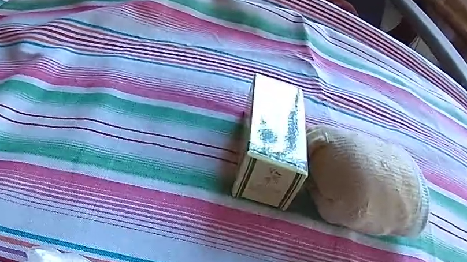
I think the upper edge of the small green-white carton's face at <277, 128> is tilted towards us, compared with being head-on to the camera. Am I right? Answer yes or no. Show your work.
Normal (right, down, forward): x=0.26, y=-0.70, z=-0.66
Result: No
